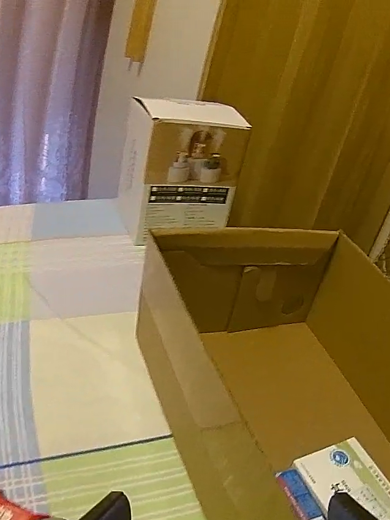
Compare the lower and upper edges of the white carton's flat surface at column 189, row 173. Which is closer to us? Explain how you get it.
Normal (right, down, forward): (0.32, 0.54, -0.78)
Result: The upper edge
